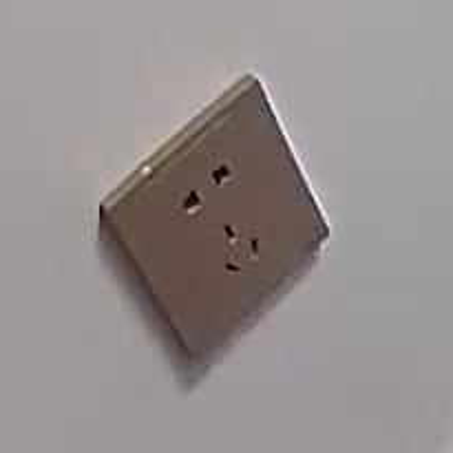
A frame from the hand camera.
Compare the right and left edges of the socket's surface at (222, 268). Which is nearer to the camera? the left edge
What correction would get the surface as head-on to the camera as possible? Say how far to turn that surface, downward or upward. turn it 20° upward
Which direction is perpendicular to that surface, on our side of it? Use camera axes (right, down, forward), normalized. (0.45, 0.28, -0.85)
